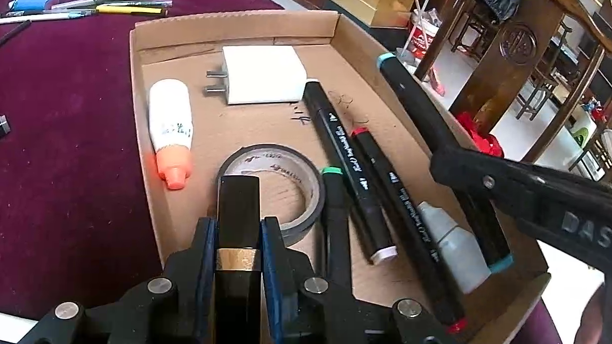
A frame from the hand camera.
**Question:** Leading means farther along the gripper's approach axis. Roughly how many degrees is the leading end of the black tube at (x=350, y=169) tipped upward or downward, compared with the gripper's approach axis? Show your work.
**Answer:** Ends: upper (x=306, y=82); lower (x=387, y=259)
Axis, lower to upper (right, down, forward): (-0.29, -0.79, 0.54)
Fingers: (-0.23, -0.34, 0.91)
Result: 33° up

